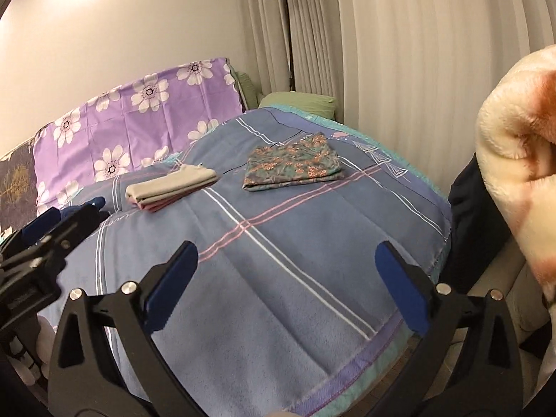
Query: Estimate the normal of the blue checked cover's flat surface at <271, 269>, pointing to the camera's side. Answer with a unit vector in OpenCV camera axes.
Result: x=-0.12, y=-0.78, z=-0.62
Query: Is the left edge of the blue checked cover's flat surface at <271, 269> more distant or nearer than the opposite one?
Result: More distant
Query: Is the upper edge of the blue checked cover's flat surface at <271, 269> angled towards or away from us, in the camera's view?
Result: Away from us
